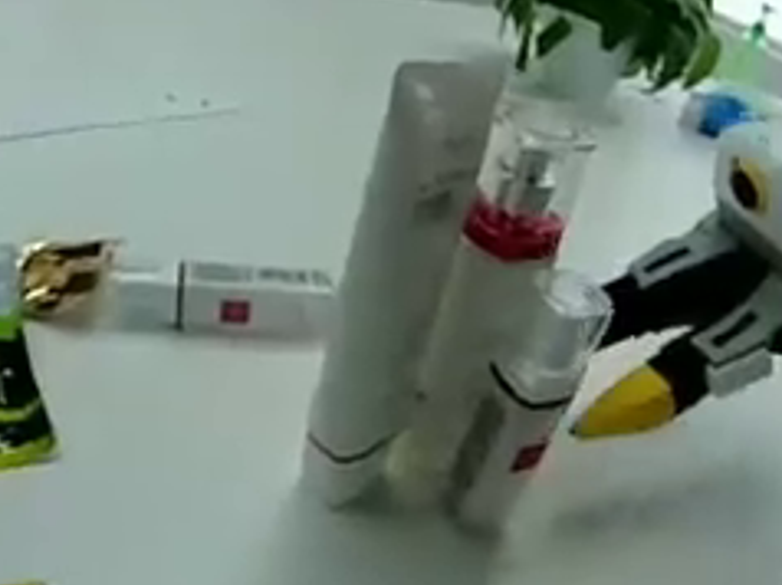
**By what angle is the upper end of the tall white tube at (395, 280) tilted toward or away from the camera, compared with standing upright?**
0 deg

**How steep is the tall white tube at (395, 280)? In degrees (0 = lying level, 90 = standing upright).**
89 deg

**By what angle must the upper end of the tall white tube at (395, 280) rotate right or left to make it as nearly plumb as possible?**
Turn it right by 1 deg

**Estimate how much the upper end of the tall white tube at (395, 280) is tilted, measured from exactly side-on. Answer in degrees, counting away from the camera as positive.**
-36

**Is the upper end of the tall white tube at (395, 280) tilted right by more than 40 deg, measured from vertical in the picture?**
Nope

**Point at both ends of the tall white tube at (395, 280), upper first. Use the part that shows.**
(459, 55) and (334, 505)

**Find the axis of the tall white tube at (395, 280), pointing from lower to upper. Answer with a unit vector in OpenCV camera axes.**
x=0.22, y=-0.81, z=-0.54

